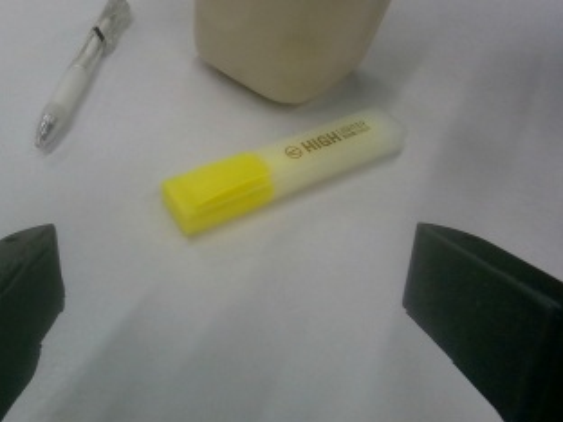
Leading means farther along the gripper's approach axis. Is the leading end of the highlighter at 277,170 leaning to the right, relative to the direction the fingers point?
Yes.
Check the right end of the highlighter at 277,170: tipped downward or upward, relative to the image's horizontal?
Up.
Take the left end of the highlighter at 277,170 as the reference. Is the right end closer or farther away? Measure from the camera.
Farther away.
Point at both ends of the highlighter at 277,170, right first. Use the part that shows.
402,122 and 168,212
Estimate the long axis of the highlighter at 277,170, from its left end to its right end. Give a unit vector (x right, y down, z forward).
[0.79, -0.34, 0.51]
